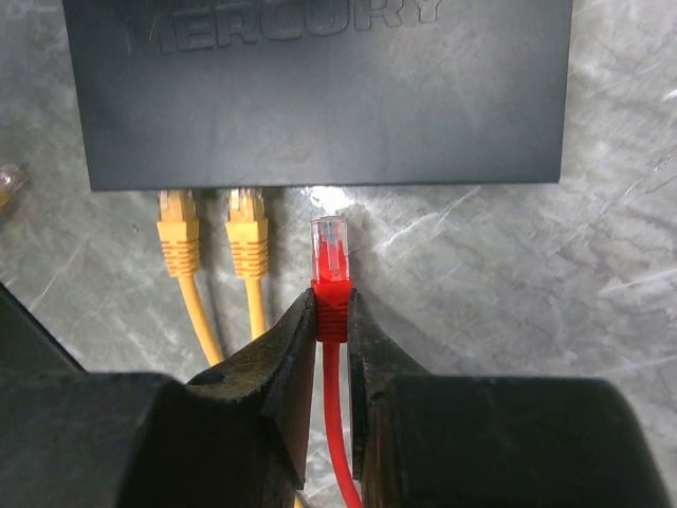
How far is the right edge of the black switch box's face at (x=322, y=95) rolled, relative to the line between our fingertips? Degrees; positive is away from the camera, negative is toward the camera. -14
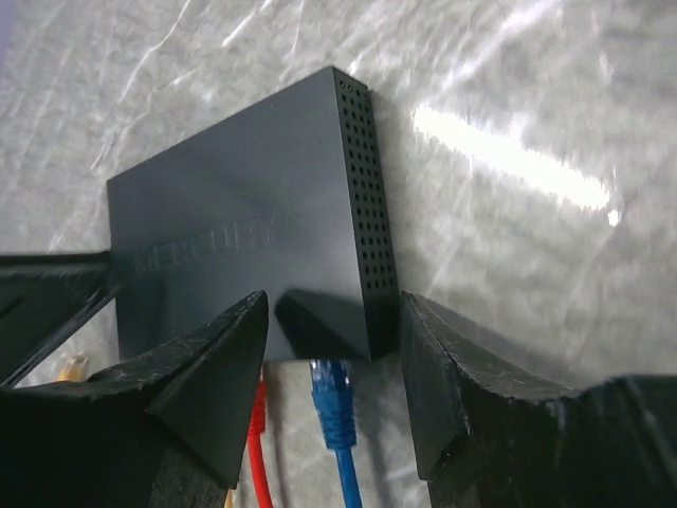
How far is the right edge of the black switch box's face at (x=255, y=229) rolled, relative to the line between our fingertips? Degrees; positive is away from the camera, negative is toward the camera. -34
